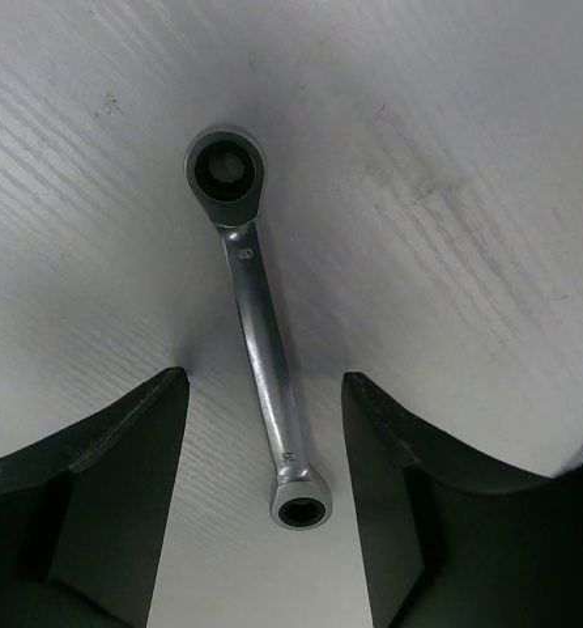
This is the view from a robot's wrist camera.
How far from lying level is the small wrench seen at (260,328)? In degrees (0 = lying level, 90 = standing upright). 0 degrees
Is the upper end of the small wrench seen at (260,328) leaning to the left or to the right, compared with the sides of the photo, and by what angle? to the left by 13 degrees
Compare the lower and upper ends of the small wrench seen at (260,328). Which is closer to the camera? the upper end
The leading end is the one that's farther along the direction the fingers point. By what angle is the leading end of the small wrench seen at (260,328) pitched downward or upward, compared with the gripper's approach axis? upward by 71 degrees
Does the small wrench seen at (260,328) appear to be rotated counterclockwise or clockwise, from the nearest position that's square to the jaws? counterclockwise
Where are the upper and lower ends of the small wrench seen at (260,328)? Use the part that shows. (215,127) and (305,529)
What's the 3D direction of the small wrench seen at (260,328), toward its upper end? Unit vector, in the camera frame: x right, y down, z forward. [-0.16, -0.85, -0.50]
